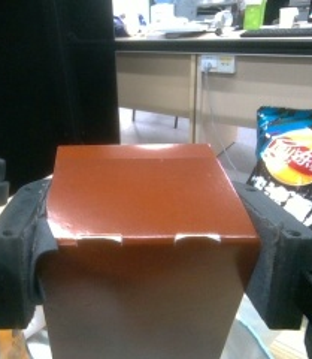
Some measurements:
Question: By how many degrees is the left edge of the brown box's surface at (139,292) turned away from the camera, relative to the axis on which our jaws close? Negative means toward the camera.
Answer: -2

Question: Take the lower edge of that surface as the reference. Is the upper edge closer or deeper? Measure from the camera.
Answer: Closer

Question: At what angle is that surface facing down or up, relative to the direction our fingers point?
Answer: 12° down

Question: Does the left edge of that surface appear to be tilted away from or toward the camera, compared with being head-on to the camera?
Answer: Toward the camera

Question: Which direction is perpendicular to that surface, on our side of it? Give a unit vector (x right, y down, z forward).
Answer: (0.17, 0.49, -0.86)

